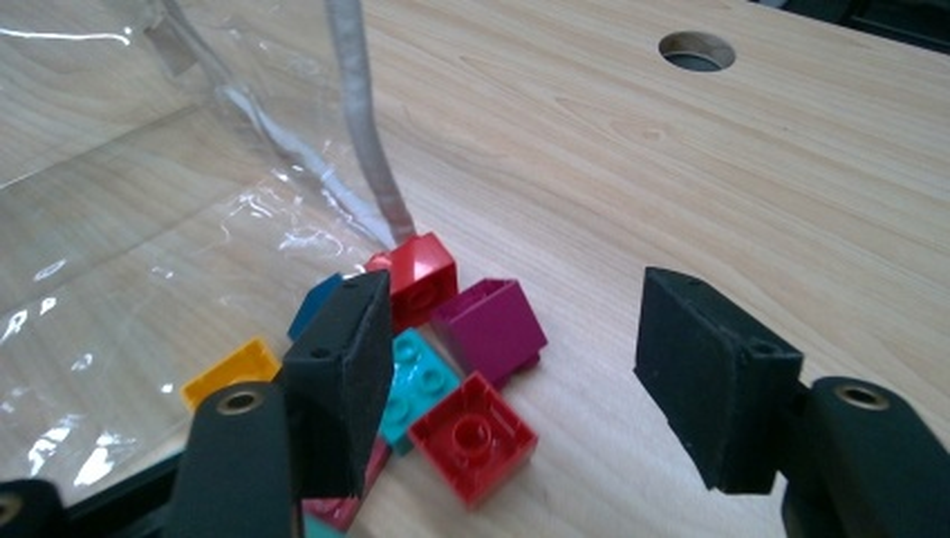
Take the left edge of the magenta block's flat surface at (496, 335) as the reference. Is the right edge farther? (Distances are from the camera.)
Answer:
Yep.
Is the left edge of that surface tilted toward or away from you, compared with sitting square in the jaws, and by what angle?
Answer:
Toward by 23°.
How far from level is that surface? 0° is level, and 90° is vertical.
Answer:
43°.
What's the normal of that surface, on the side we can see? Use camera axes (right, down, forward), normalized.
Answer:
(0.39, 0.02, -0.92)
